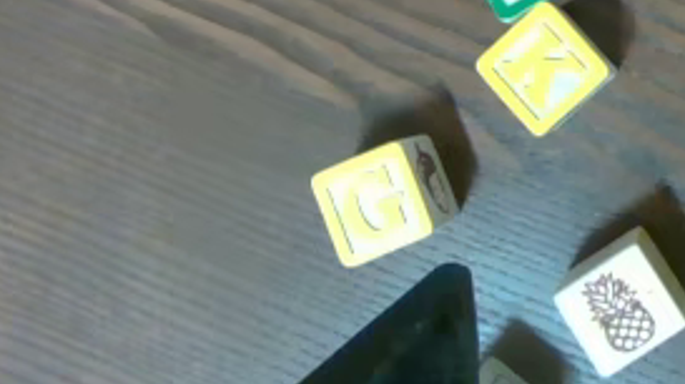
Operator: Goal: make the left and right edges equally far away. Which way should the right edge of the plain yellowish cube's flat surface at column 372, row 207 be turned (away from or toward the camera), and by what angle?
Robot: turn it 20° away from the camera
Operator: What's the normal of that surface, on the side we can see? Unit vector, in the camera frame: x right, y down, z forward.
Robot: [-0.37, 0.13, -0.92]
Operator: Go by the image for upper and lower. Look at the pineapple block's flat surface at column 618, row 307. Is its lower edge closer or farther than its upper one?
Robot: farther
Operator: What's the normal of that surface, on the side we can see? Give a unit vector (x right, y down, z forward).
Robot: [-0.39, 0.12, -0.91]
